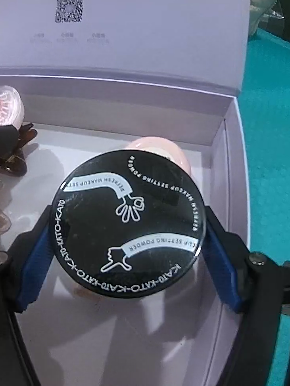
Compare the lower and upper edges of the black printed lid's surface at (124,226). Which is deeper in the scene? Upper.
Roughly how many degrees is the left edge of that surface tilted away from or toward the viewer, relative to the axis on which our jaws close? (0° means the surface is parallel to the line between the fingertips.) Away by 3°.
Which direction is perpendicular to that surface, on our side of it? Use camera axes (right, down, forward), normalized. (0.01, -0.30, -0.95)
